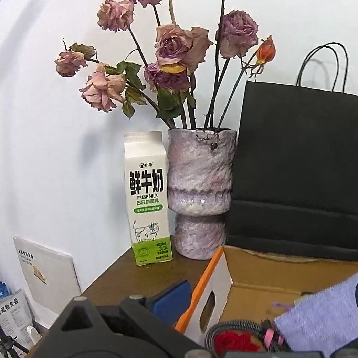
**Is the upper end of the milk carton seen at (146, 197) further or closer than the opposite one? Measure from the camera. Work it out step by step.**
Ends: upper (143, 131); lower (154, 263)
Axis, lower to upper (right, down, forward): x=-0.04, y=-0.98, z=-0.18
Result: Closer

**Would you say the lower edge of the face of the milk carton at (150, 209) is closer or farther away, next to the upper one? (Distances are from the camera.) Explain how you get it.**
Normal (right, down, forward): x=0.23, y=0.19, z=-0.95
Result: Farther away

